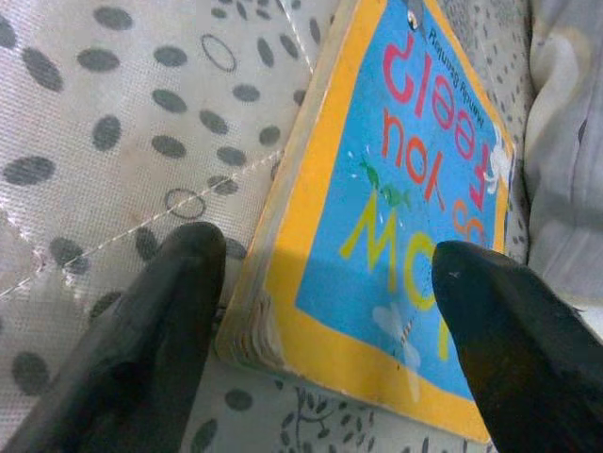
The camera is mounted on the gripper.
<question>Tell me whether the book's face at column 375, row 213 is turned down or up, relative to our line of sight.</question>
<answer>Up.</answer>
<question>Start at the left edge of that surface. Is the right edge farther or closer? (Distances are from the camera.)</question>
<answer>Farther.</answer>
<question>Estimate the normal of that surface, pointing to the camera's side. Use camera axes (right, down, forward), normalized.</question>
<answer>[0.68, -0.12, -0.72]</answer>
